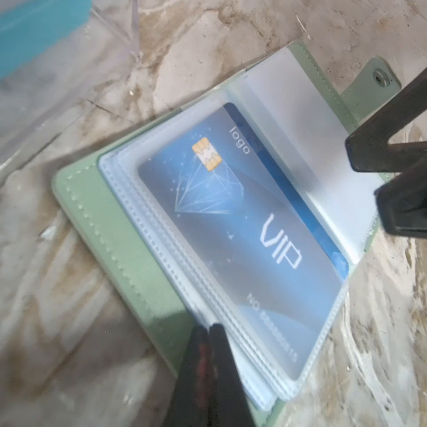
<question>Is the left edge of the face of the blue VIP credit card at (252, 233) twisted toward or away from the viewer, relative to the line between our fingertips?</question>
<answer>Toward the viewer</answer>
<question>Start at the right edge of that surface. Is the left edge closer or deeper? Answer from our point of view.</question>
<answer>Closer</answer>
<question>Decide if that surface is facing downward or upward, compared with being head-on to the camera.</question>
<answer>Upward</answer>
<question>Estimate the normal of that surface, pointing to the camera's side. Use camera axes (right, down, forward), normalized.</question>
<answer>[0.49, -0.22, -0.85]</answer>
